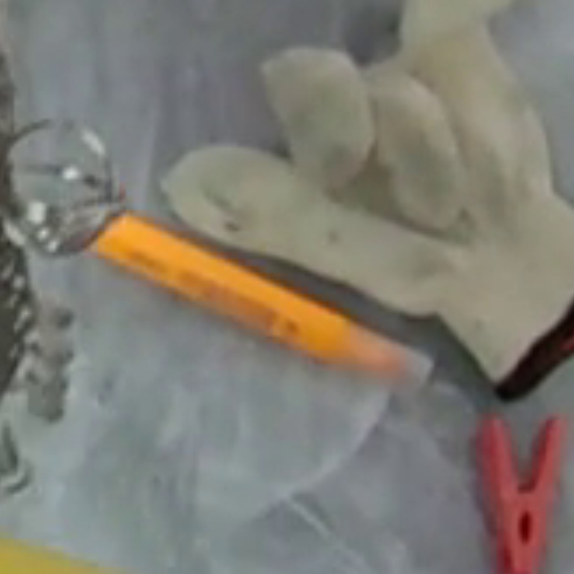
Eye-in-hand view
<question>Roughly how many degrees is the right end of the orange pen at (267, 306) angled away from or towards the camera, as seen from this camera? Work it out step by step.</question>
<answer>Ends: right (427, 379); left (102, 230)
Axis, left to right (right, down, forward): [0.91, 0.42, -0.02]
Result: towards by 1°</answer>
